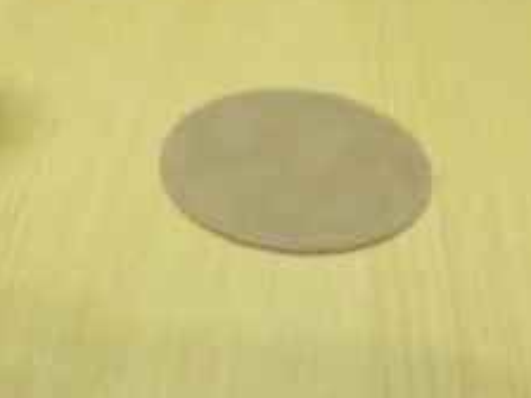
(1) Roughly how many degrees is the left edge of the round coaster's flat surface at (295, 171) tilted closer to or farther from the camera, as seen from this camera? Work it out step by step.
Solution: Normal (right, down, forward): [0.03, -0.73, -0.68]
Result: closer by 5 deg
